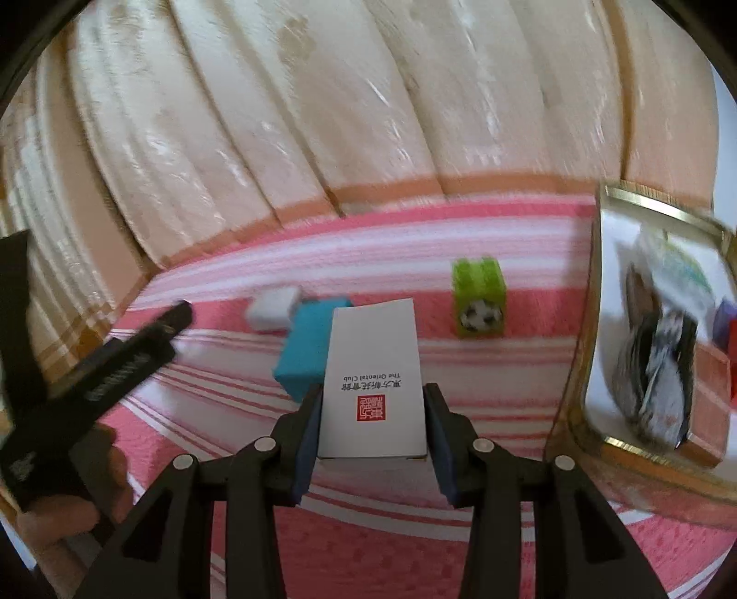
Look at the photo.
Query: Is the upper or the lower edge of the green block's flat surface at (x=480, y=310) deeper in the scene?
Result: The lower edge.
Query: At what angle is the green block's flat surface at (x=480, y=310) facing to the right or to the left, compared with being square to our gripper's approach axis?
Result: 12° to the left.
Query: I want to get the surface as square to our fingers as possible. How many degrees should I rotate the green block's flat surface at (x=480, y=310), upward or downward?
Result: Turn it 28° upward.
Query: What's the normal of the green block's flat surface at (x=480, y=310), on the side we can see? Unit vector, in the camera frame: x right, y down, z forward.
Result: x=-0.19, y=0.62, z=-0.76
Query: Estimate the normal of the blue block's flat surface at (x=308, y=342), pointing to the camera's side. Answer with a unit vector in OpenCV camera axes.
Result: x=-0.29, y=-0.73, z=-0.62
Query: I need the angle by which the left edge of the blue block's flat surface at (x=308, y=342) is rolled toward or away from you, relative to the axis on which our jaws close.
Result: 17° away from me.
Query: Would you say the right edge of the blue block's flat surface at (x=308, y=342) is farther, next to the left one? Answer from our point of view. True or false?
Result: False.
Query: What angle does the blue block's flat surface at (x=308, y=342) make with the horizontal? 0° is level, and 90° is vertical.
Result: 2°.
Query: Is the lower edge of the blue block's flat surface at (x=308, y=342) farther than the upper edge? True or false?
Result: False.
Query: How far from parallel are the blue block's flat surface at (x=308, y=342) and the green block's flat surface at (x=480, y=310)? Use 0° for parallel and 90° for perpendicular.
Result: 86°.
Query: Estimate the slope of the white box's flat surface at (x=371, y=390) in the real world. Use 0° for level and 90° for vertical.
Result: 9°.
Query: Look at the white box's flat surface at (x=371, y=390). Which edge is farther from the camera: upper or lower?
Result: The upper edge.
